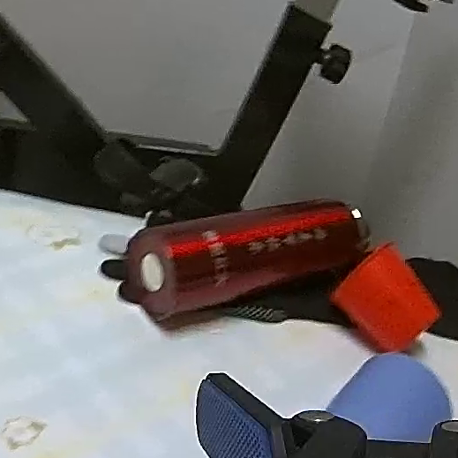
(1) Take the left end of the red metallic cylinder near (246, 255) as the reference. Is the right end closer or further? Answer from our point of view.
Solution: Further.
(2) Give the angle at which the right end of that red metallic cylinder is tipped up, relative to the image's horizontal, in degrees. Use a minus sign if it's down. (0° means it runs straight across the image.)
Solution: 13
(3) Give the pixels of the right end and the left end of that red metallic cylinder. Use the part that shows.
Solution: (367, 227) and (124, 282)
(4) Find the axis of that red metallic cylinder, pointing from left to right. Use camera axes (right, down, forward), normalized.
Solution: (0.84, -0.16, 0.52)
